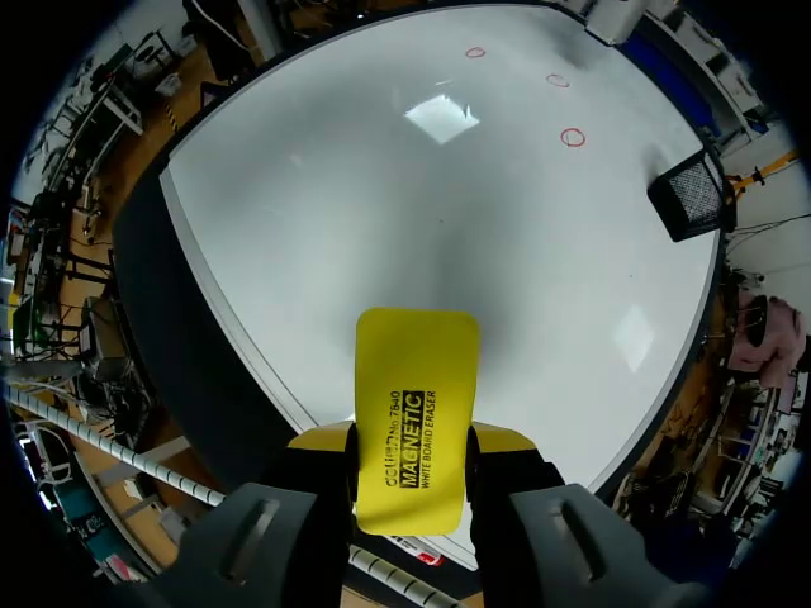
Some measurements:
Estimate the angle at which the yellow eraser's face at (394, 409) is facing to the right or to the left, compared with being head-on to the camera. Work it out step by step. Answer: Normal (right, down, forward): [0.01, -0.13, -0.99]
Result: 2 degrees to the left
